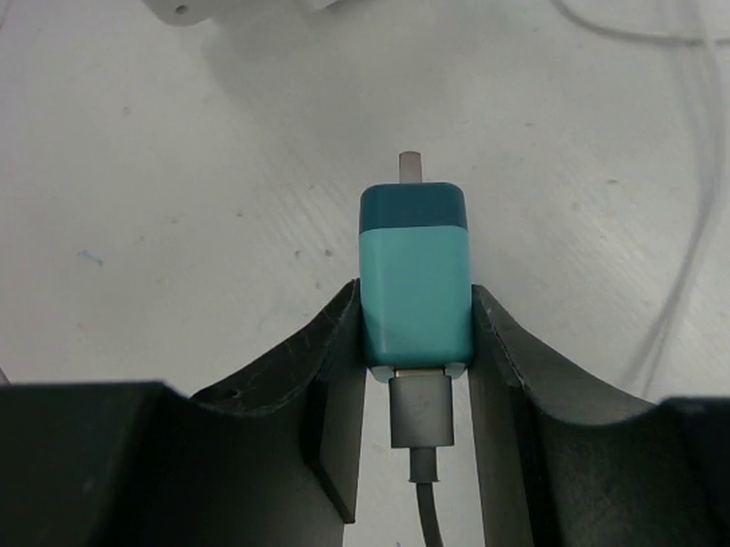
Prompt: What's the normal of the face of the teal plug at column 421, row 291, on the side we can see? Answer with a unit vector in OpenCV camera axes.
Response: [-0.09, -0.21, -0.97]

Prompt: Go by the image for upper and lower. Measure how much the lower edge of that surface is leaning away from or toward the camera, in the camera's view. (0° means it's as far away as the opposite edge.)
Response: 10 degrees toward the camera

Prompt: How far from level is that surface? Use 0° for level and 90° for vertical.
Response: 19 degrees

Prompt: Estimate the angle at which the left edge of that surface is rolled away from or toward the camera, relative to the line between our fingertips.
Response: 1 degree toward the camera

